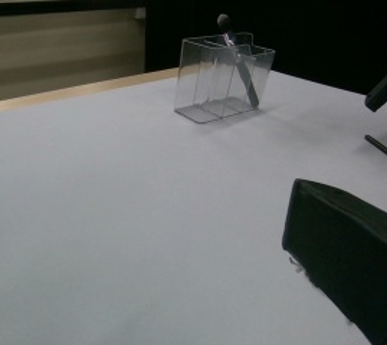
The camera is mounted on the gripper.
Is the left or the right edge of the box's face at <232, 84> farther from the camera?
Right
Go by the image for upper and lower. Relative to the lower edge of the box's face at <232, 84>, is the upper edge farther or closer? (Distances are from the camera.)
Closer
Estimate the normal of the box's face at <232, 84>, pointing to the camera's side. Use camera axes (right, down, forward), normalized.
(0.65, 0.51, -0.56)
